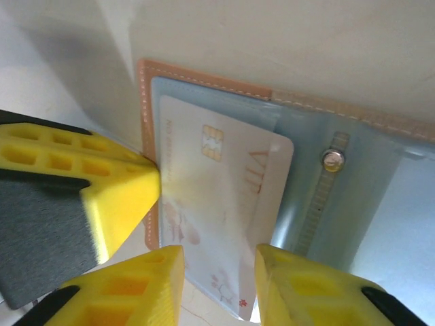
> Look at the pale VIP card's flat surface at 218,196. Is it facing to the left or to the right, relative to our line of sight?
left
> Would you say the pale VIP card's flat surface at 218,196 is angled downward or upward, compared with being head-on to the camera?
down
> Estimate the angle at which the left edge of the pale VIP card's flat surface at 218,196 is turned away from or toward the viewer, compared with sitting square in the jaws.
35 degrees away
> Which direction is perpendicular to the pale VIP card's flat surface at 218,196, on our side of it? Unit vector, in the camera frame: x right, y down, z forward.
(-0.58, 0.34, -0.74)
